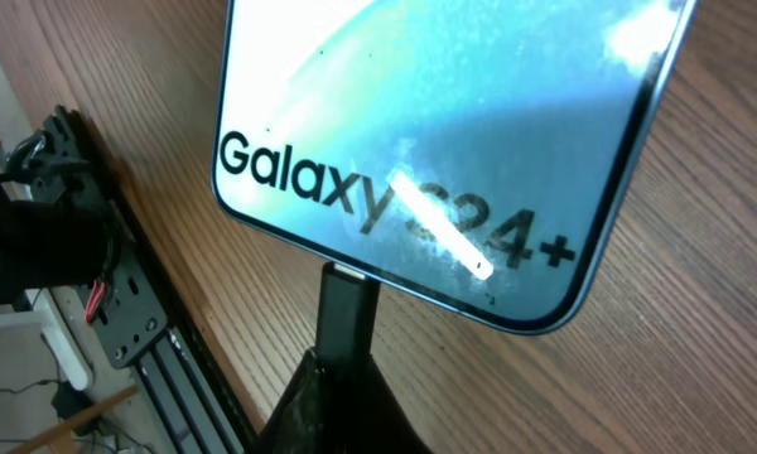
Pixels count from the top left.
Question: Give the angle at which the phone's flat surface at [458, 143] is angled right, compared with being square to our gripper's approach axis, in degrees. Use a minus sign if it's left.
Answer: -26

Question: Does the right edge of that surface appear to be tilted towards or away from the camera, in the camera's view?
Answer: towards the camera

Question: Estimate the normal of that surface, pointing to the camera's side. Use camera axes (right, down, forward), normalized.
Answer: x=-0.36, y=0.14, z=-0.92

